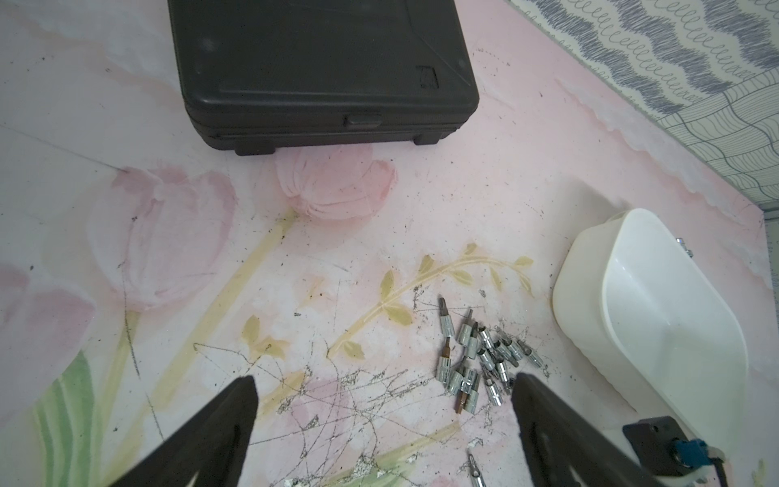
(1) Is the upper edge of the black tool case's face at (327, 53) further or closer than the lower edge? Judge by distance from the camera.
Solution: further
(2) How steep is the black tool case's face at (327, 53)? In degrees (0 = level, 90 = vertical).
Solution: 1°
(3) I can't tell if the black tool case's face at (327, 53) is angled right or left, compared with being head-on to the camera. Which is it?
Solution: right
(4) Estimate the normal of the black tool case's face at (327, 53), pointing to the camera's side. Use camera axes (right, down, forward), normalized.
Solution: [0.38, -0.15, -0.91]
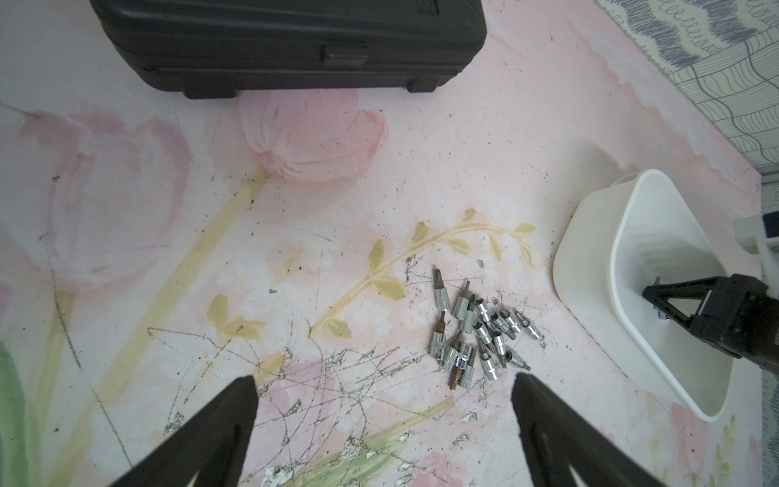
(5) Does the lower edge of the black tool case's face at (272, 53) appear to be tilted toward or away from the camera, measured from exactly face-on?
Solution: away
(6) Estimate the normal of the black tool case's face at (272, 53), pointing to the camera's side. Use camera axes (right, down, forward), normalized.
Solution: [0.27, 0.96, -0.05]
